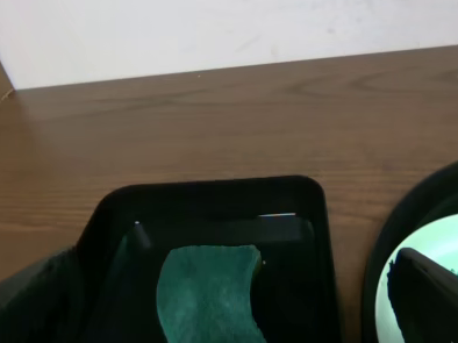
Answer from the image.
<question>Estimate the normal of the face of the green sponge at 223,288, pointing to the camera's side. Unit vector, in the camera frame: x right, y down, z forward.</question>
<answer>x=-0.06, y=-0.70, z=-0.71</answer>
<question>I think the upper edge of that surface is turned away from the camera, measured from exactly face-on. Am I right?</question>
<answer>Yes</answer>
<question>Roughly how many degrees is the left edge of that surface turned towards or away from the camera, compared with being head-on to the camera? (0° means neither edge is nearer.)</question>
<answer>Away by 5°</answer>
